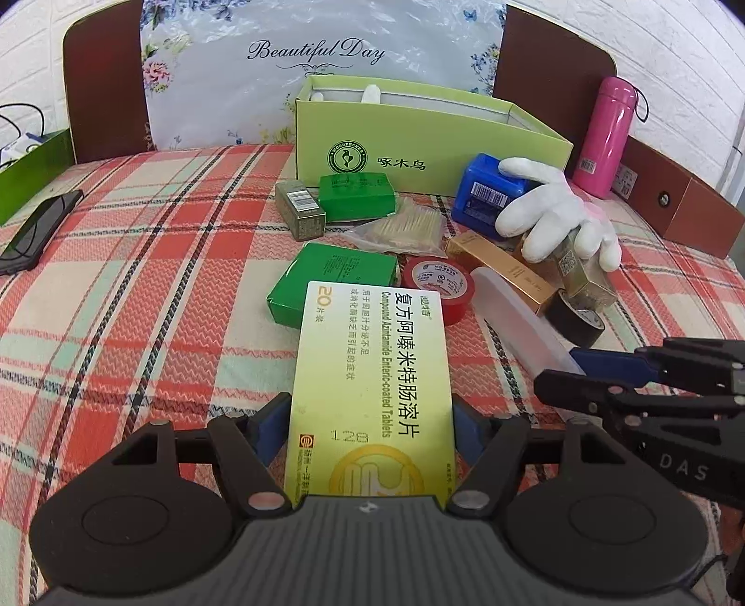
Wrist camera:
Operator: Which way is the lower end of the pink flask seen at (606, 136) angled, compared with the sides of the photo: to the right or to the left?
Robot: To the left
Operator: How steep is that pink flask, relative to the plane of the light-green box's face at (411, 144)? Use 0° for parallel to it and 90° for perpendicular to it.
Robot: 14°
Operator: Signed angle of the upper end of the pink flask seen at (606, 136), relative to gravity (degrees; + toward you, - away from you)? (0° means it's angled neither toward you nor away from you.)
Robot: -13
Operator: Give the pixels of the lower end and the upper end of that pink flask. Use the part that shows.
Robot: (588, 193) and (620, 78)
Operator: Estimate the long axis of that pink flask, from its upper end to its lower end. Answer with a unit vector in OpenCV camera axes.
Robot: x=-0.19, y=0.83, z=0.52
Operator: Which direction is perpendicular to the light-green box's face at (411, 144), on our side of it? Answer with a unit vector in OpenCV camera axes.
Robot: x=0.08, y=0.74, z=-0.67
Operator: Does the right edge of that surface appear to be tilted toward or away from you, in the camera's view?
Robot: Away from me
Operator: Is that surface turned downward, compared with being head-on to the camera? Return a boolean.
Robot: True
